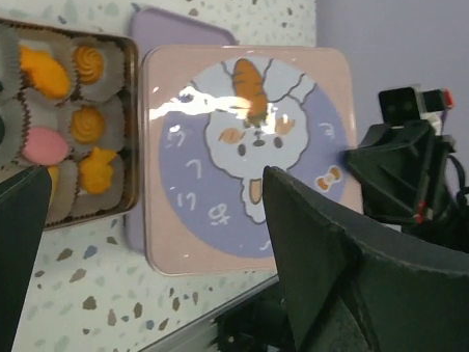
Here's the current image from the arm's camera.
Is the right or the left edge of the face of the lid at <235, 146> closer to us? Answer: the left edge
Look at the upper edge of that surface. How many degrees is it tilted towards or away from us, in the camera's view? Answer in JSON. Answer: {"direction": "towards", "degrees": 1}
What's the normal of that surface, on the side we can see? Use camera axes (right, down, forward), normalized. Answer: (0.34, 0.09, -0.94)
